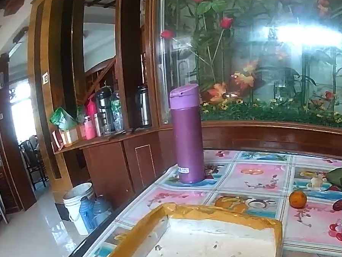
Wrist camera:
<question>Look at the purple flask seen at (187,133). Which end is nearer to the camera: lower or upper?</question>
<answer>the upper end</answer>
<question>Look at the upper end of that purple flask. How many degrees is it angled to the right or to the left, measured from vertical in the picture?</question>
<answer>to the left by 6°</answer>
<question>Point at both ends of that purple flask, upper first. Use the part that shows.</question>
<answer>(182,84) and (193,183)</answer>
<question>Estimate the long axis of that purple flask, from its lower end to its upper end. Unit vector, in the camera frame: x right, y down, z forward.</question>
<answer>x=-0.16, y=-0.97, z=-0.17</answer>
